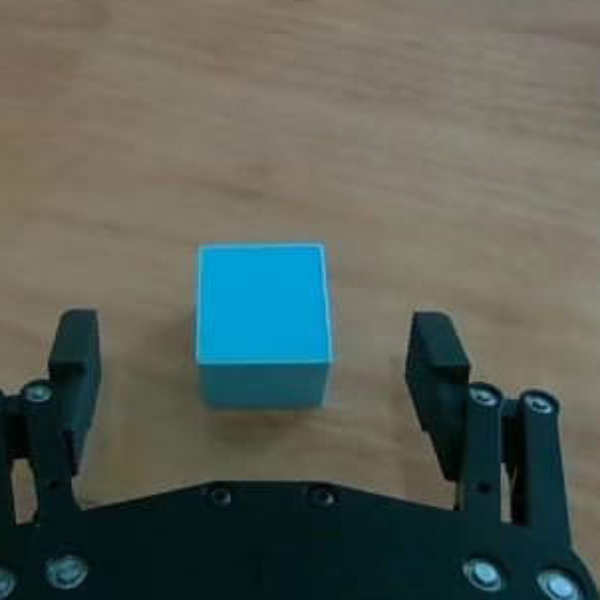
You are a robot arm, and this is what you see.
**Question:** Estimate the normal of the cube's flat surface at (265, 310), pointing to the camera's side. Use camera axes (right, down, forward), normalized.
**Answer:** (0.04, -0.42, -0.91)

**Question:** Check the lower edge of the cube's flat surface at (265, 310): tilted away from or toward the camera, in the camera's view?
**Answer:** toward

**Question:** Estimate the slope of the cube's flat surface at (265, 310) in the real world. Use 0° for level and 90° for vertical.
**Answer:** 0 degrees

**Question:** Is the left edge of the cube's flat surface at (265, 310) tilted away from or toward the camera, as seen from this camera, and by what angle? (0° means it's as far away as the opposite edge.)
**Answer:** 0 degrees

